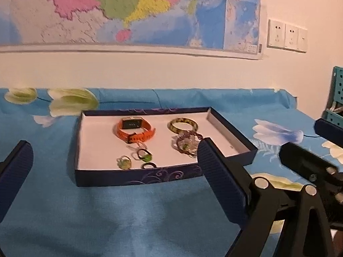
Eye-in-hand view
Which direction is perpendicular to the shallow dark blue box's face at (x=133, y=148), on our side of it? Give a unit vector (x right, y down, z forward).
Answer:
(0.15, -0.85, -0.50)
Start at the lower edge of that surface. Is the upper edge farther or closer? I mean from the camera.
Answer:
Farther
